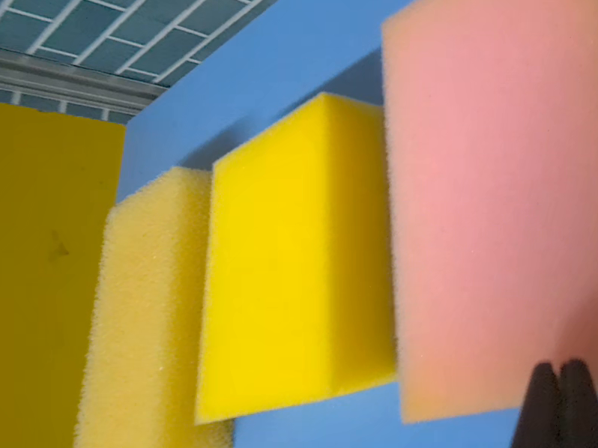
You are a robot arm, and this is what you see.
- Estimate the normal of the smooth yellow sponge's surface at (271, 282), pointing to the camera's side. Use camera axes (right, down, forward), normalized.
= x=-0.85, y=-0.08, z=-0.52
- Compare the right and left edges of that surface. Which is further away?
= Left
